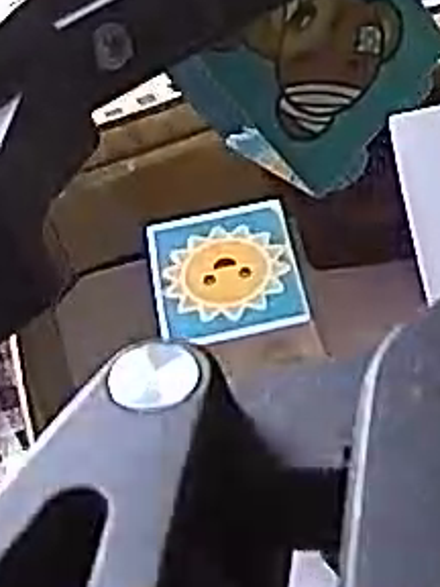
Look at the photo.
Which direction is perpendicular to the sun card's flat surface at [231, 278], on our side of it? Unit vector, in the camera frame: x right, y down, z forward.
(-0.27, -0.68, -0.68)
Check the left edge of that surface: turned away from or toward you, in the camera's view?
Away.
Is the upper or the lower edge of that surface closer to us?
Lower.
